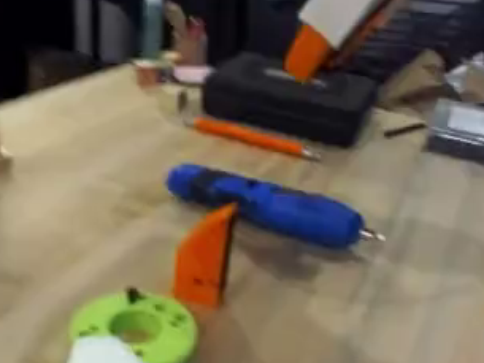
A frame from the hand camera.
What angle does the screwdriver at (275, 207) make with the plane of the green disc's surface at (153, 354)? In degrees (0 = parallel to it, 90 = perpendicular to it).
0°

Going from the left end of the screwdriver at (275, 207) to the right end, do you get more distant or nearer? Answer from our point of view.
Nearer

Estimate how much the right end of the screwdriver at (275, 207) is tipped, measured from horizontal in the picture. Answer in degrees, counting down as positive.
19

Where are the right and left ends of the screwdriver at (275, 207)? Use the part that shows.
(382, 243) and (169, 171)

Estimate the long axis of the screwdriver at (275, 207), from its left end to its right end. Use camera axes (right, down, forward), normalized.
x=0.89, y=0.29, z=-0.35

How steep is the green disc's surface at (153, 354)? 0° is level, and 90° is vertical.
0°

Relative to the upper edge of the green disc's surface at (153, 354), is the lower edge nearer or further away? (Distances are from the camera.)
Nearer

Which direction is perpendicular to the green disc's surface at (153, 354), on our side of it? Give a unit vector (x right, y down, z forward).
x=0.13, y=-0.90, z=-0.42

